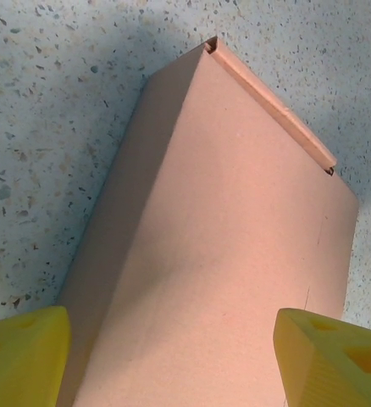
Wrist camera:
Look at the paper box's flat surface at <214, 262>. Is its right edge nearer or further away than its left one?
Further away
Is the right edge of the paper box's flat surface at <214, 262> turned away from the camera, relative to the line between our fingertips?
Yes
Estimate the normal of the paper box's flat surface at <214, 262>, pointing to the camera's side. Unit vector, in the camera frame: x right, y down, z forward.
x=0.64, y=-0.02, z=-0.77
